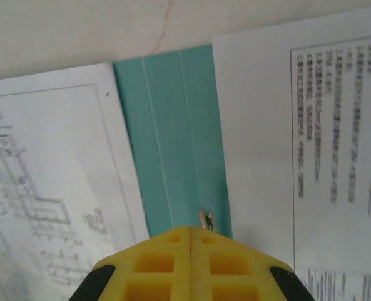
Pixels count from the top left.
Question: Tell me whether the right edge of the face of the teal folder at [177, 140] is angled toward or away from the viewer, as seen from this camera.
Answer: Toward

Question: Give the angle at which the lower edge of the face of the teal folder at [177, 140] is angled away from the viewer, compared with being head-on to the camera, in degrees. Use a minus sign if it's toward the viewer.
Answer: 19

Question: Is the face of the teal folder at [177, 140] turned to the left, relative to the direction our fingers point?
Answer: Yep

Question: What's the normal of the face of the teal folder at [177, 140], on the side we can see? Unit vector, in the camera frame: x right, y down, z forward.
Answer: (-0.36, 0.34, -0.87)

